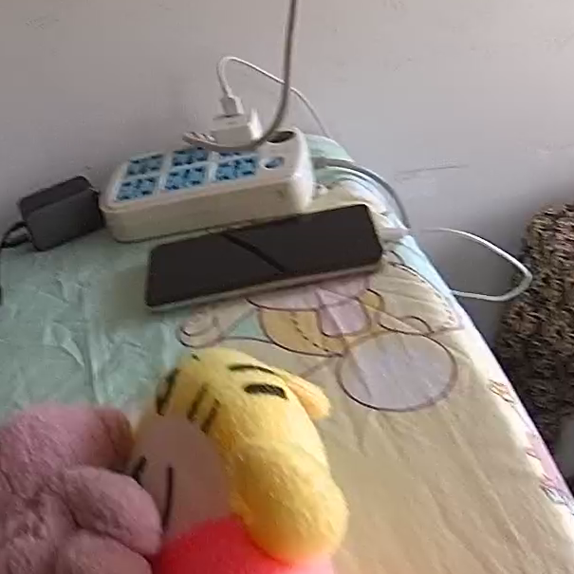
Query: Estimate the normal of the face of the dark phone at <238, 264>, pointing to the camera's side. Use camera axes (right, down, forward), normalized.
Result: [-0.17, -0.80, -0.58]
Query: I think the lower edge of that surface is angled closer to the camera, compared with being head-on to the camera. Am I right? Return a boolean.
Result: true
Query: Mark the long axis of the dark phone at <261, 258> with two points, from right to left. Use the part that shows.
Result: <380, 234> and <141, 285>
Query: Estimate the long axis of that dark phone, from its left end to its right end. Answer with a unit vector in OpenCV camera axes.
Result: [0.98, -0.21, -0.02]
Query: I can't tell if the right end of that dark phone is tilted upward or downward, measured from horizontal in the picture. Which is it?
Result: up
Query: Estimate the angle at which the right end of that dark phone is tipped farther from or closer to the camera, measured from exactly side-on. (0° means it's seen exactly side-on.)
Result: closer by 3 degrees
